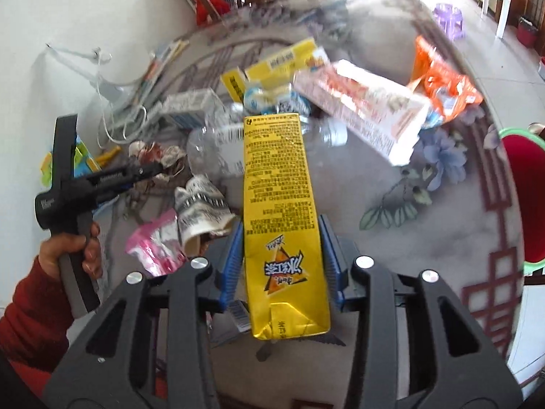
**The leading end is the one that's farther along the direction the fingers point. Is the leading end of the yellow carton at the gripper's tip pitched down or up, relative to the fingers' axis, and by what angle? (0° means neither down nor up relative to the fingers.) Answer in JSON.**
{"direction": "up", "degrees": 44}

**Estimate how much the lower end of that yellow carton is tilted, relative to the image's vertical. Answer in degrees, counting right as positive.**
5

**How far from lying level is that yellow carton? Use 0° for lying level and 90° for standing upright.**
2°.

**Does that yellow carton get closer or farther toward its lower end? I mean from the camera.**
Closer.

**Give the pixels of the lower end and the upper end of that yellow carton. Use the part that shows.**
292,337 and 272,114

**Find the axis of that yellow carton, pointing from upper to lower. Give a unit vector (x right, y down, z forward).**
[0.07, 0.93, -0.36]

